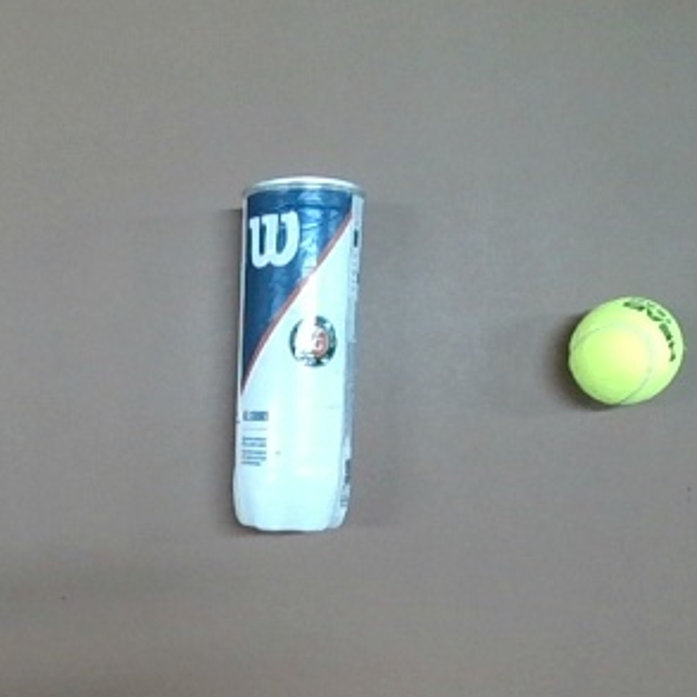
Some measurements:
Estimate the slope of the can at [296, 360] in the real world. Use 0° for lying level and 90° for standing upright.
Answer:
0 degrees
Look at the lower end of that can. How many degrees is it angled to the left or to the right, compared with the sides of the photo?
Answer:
Left by 2 degrees
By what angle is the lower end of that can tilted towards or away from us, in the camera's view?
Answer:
Towards by 4 degrees
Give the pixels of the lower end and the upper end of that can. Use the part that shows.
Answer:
[290, 530] and [301, 177]
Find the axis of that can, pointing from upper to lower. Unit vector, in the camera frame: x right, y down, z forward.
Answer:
(-0.02, 1.00, -0.08)
